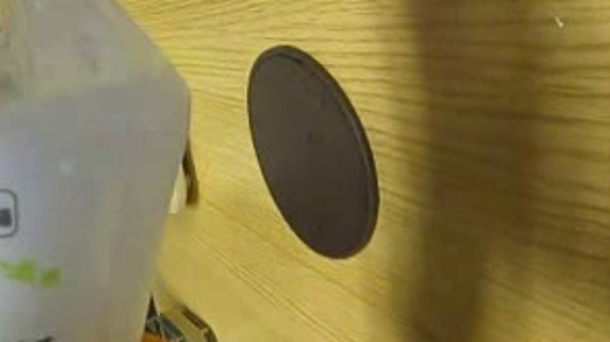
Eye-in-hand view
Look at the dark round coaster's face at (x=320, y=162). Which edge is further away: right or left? left
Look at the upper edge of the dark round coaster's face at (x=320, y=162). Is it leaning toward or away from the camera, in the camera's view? toward
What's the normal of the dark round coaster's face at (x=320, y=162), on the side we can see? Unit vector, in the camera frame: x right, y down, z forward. (-0.81, 0.31, -0.49)
